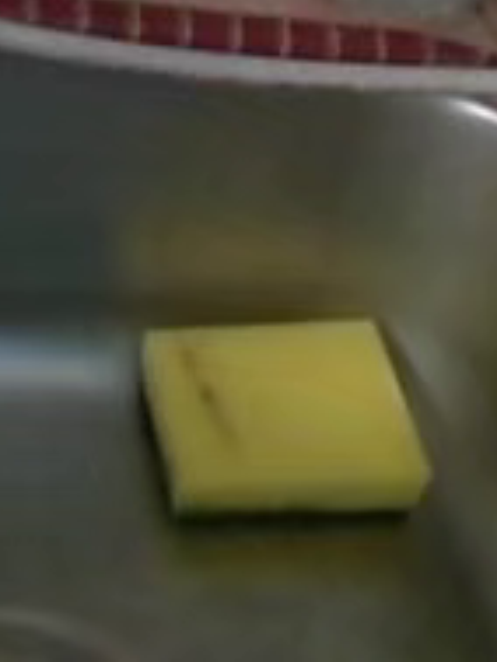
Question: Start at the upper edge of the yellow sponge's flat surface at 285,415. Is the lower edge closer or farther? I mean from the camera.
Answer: Closer.

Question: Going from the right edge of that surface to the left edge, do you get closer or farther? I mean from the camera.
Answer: Closer.

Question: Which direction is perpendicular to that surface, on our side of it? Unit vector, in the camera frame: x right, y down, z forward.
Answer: (0.23, -0.53, -0.82)

